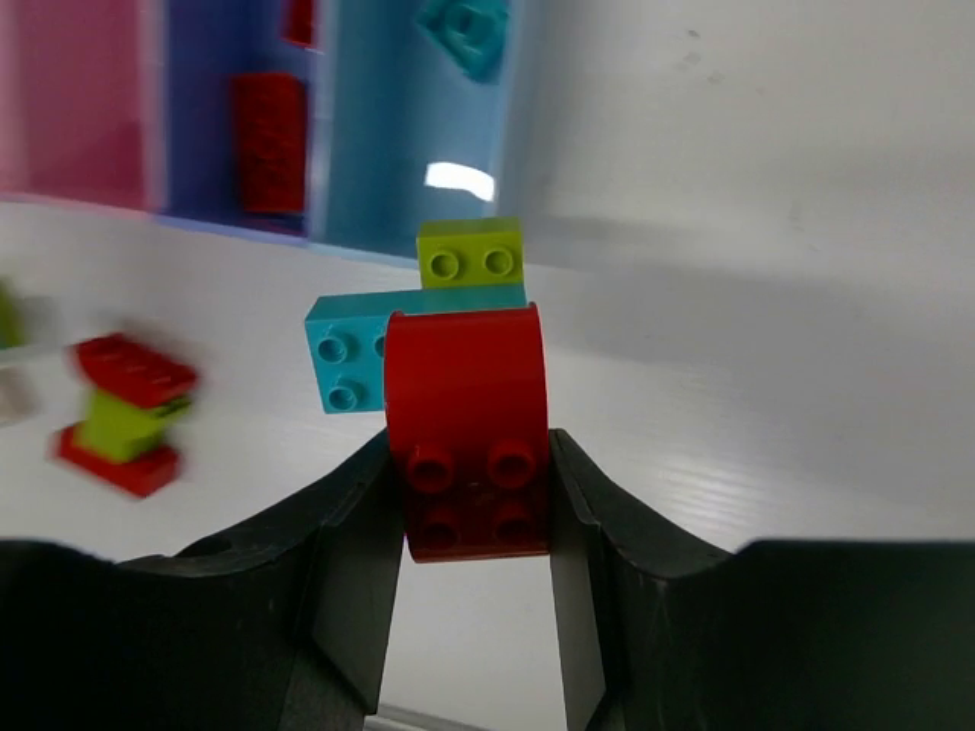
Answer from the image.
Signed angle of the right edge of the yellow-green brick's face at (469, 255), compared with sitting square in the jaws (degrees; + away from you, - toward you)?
0
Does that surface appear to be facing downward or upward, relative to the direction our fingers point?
Upward.
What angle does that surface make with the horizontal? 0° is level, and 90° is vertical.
10°.
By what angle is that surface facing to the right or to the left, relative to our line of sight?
To the left by 3°.
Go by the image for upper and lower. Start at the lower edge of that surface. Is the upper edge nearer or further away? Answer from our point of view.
Nearer.
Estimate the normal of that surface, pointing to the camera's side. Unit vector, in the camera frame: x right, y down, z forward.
(-0.02, 0.33, -0.95)
